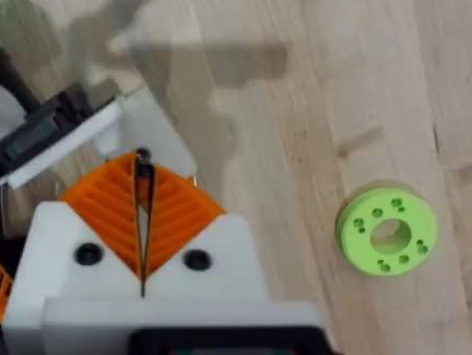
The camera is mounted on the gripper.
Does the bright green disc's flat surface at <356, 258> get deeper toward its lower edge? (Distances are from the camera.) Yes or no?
yes
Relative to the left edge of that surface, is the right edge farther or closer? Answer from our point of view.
farther
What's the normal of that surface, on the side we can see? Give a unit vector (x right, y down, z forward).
x=0.17, y=0.30, z=-0.94
